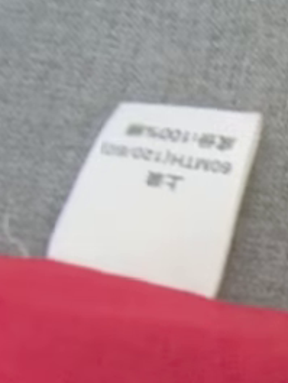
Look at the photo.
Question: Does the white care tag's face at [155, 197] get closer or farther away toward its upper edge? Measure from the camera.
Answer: Farther away.

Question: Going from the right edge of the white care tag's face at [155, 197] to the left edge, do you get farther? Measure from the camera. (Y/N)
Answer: Y

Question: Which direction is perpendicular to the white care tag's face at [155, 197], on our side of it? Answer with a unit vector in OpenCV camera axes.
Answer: x=-0.29, y=-0.43, z=-0.86

